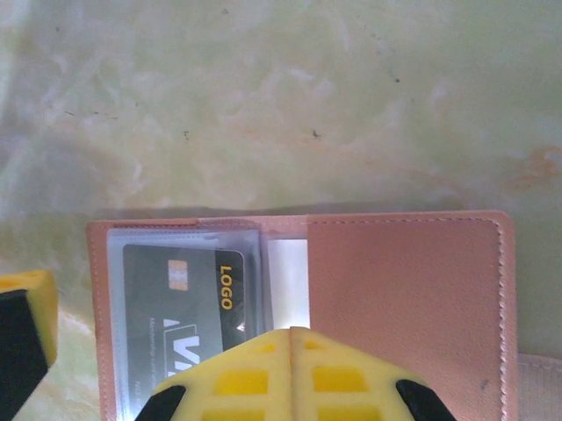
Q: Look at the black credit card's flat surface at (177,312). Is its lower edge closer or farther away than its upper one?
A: farther away
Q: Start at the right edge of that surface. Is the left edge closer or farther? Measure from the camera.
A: farther
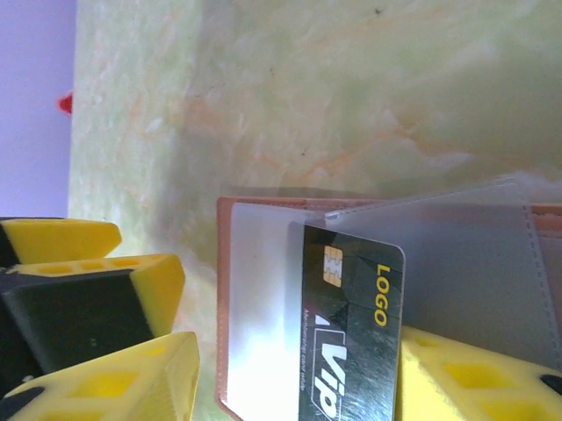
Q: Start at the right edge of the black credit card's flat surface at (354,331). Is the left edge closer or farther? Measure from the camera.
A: farther
